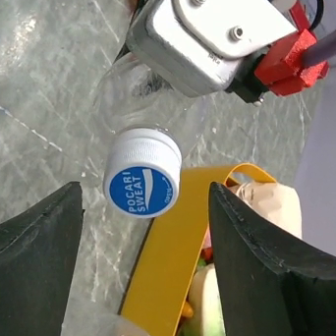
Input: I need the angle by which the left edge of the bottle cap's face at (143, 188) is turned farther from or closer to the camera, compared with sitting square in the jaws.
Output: 3° farther
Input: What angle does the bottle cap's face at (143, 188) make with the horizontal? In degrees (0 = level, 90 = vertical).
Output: 53°
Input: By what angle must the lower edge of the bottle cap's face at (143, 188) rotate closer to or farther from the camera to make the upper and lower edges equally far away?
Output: Turn it 39° closer to the camera
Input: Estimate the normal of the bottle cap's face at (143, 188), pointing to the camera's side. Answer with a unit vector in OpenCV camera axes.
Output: [-0.04, 0.59, -0.81]
